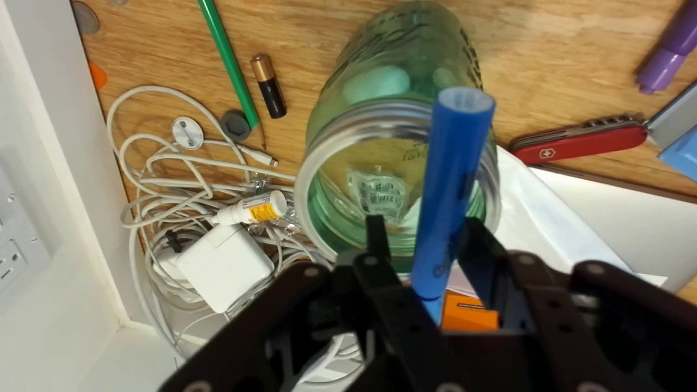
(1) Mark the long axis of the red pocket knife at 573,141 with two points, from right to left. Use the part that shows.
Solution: 646,127 and 511,154
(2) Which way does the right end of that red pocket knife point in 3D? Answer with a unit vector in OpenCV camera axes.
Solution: [0.94, -0.18, -0.30]
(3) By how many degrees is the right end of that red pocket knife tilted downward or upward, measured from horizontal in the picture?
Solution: Up by 11°
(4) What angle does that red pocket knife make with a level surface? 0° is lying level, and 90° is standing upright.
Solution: 2°
